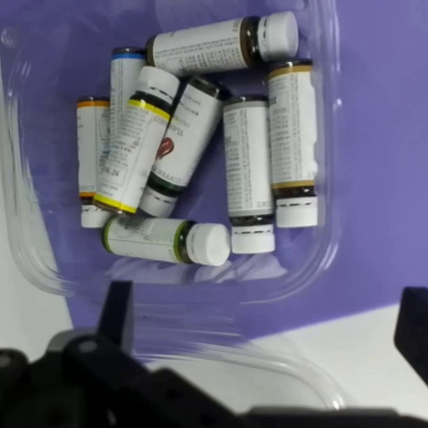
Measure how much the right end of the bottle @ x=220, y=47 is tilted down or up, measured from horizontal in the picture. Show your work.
Ends: right x=298, y=33; left x=146, y=60
Result: 10° up
